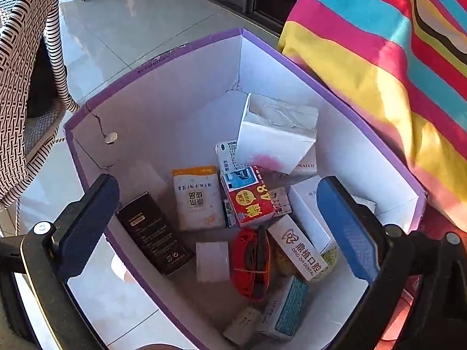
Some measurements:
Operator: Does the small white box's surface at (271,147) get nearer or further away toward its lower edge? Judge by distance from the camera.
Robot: further away
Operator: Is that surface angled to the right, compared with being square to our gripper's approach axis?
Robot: nope
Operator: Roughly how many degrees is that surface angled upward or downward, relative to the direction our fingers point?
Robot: down by 38 degrees
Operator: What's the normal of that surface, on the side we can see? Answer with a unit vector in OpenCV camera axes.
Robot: [-0.27, 0.89, -0.36]
